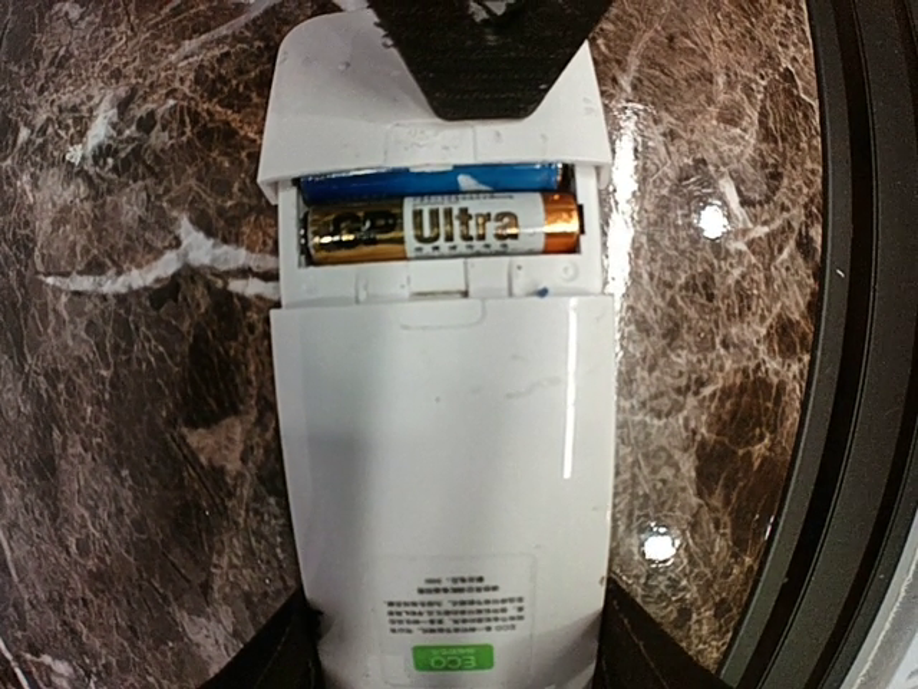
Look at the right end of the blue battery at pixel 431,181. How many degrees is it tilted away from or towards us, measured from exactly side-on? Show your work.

Ends: right 563,178; left 300,192
Axis, left to right (right, down, forward): (1.00, -0.04, 0.00)
Result: 2 degrees towards us

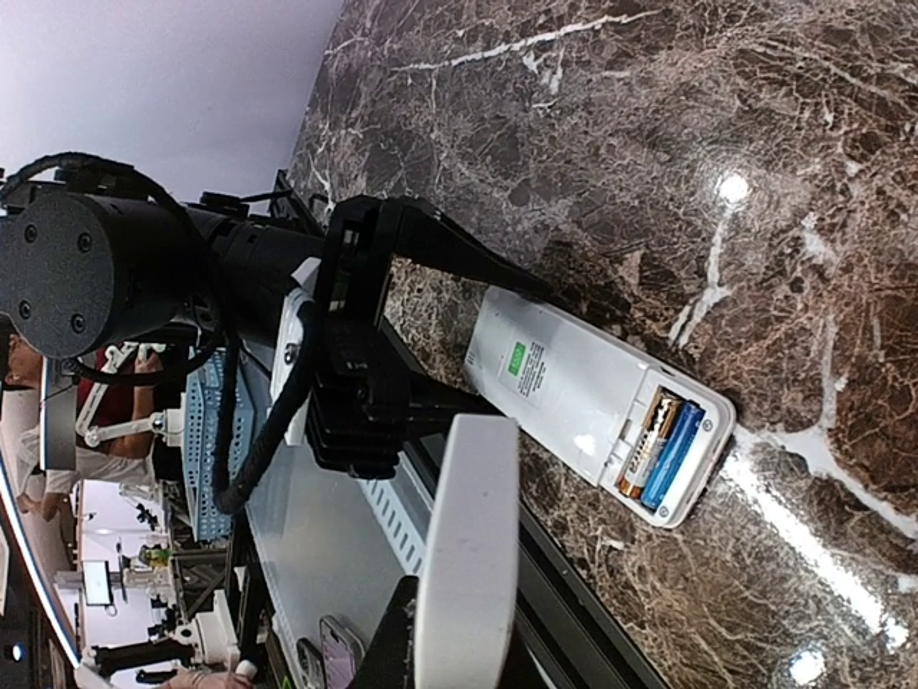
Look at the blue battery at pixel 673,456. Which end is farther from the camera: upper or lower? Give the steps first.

Ends: upper 697,404; lower 647,506
Axis, lower to upper (right, down, forward): (0.31, -0.92, -0.22)
Result: the lower end

